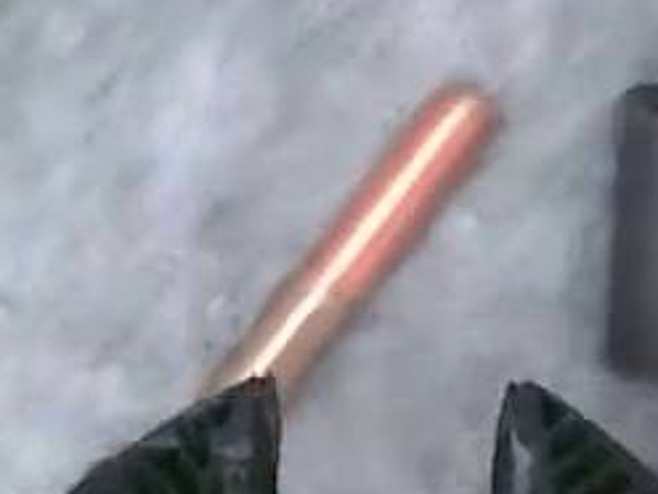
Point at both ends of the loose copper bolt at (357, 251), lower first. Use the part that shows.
(227, 413) and (485, 90)

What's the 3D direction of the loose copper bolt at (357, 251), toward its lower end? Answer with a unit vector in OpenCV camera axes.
(-0.60, 0.76, 0.22)

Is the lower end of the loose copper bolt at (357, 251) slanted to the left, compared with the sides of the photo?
yes

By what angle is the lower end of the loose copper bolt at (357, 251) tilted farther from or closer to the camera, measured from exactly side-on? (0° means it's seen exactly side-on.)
farther from the camera by 13°

